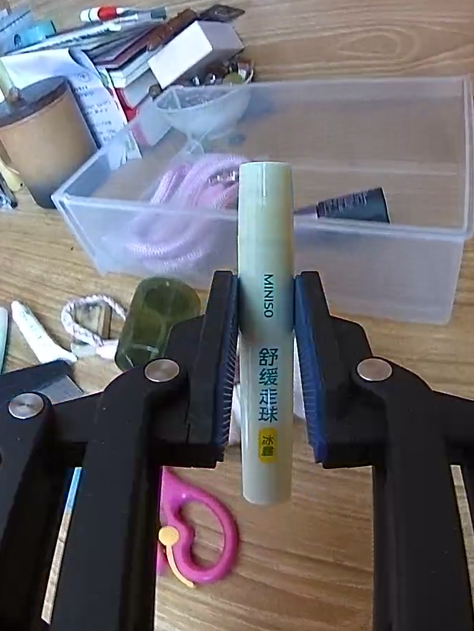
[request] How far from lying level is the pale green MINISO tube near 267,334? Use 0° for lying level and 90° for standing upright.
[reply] 45°.
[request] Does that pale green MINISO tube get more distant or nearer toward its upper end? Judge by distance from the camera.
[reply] Nearer.
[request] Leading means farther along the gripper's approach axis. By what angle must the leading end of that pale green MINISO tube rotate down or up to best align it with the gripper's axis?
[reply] Turn it down by 66°.
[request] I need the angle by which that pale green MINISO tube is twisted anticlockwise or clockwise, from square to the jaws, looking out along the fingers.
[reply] 0°.
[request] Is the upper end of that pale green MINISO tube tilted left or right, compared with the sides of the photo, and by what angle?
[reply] 0°.
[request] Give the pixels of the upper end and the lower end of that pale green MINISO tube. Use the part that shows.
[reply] 267,161 and 266,505
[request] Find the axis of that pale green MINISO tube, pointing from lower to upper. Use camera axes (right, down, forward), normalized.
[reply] x=0.00, y=-0.99, z=-0.16
